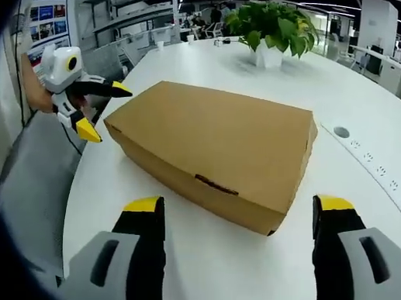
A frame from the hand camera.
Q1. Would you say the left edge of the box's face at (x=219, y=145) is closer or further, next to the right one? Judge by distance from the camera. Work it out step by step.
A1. Normal (right, down, forward): x=-0.18, y=-0.69, z=-0.70
Result: Further.

